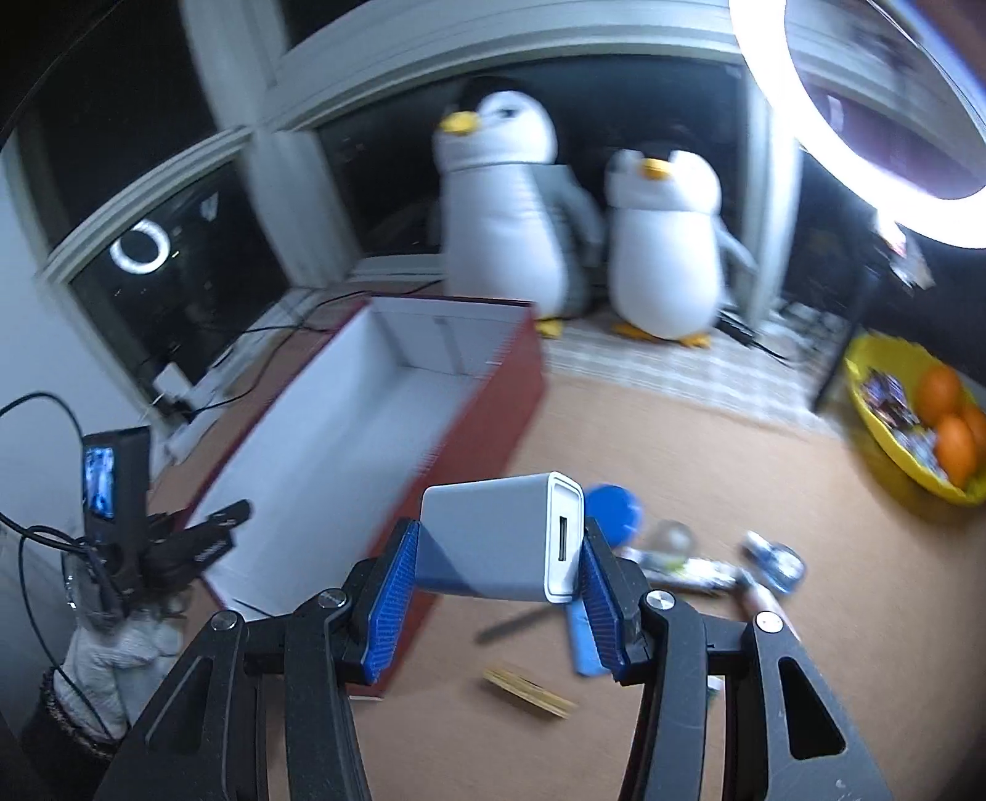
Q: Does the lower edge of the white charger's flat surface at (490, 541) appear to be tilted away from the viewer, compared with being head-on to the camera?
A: no
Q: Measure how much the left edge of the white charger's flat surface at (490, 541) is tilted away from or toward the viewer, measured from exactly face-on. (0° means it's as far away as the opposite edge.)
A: away from the viewer by 27 degrees
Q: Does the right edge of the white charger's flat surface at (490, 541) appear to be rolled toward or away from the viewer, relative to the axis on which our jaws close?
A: toward the viewer
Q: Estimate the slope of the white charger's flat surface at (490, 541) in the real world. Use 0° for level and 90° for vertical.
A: 18 degrees
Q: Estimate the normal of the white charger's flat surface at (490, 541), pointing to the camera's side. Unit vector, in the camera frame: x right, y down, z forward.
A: x=-0.44, y=-0.47, z=-0.77
